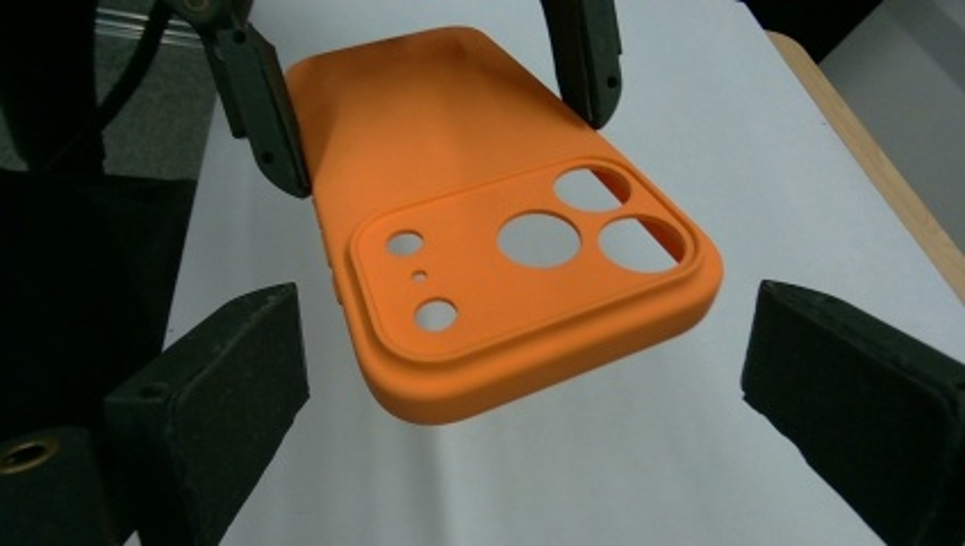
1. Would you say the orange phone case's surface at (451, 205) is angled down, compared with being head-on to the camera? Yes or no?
no
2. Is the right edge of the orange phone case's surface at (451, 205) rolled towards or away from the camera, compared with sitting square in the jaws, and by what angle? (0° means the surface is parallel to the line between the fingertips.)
3 degrees towards the camera
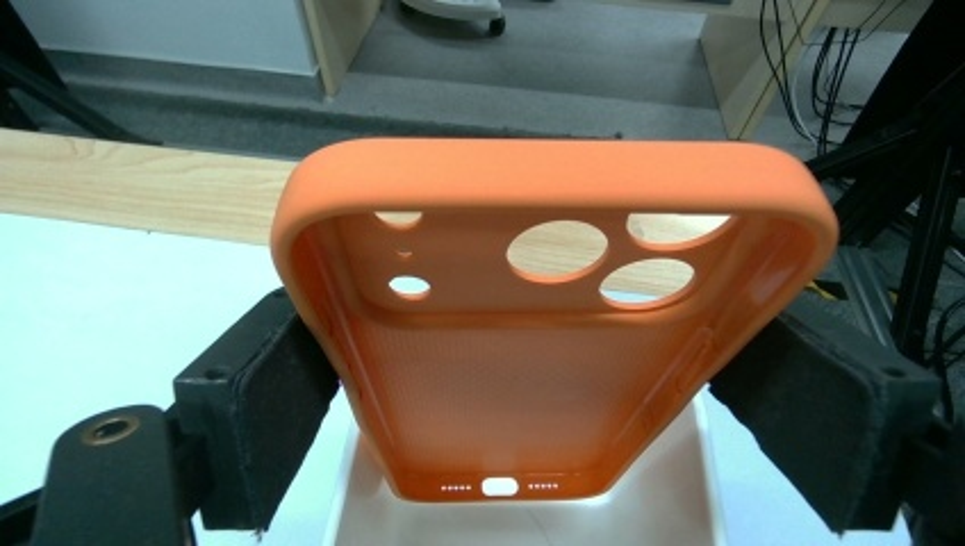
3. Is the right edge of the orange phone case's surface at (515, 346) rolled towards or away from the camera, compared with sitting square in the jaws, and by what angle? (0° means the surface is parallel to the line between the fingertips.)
1 degree away from the camera
